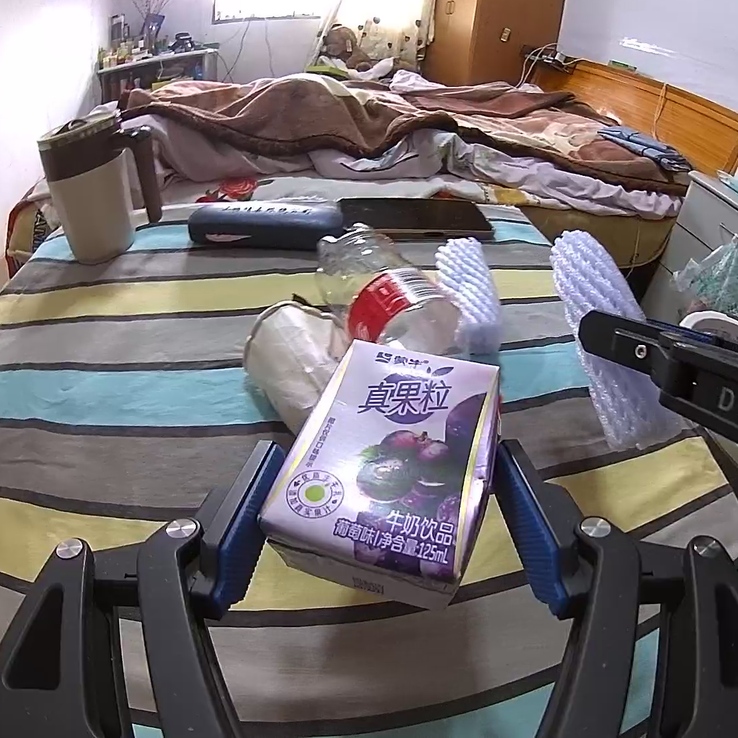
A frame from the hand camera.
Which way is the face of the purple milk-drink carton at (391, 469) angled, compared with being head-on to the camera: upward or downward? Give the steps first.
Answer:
Normal (right, down, forward): x=-0.04, y=-0.69, z=-0.73
Result: upward
